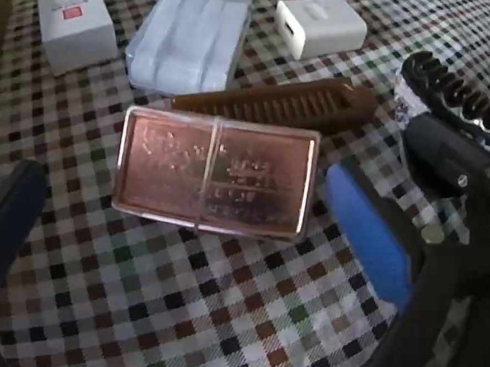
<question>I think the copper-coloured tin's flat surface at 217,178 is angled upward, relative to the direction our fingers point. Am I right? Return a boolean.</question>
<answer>true</answer>
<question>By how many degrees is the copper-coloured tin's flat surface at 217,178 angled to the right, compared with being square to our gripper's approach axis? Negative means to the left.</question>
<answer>-12</answer>
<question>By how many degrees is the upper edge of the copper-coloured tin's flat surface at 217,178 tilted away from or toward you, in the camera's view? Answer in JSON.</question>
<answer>{"direction": "toward", "degrees": 4}</answer>
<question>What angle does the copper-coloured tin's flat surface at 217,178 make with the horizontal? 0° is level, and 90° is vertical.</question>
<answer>32 deg</answer>
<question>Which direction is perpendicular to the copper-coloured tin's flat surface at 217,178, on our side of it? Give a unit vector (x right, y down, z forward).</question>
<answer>[0.01, 0.09, -1.00]</answer>
